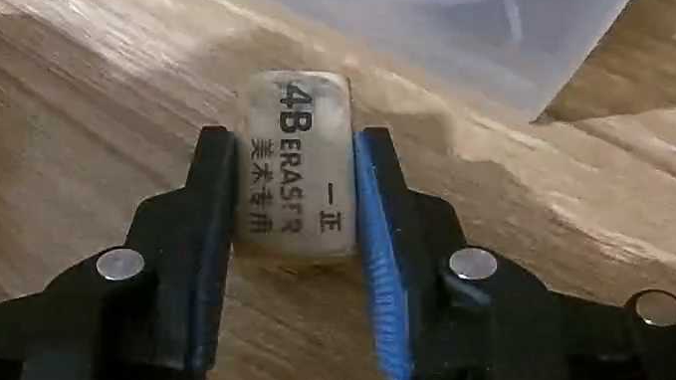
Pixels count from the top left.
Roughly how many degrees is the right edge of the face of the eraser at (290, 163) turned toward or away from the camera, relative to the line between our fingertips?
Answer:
1 degree toward
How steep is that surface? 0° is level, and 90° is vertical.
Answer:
2 degrees
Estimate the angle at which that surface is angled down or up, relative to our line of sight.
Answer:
21 degrees up
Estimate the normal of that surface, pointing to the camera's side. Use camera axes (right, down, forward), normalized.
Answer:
x=0.06, y=-0.32, z=-0.95
